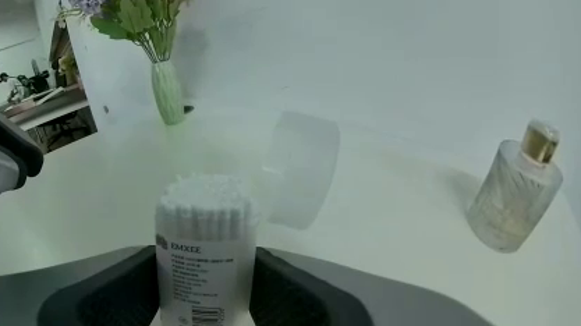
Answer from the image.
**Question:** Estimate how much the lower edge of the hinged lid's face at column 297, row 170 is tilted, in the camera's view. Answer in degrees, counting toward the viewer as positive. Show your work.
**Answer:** Normal (right, down, forward): [0.03, -0.82, -0.58]
Result: 53

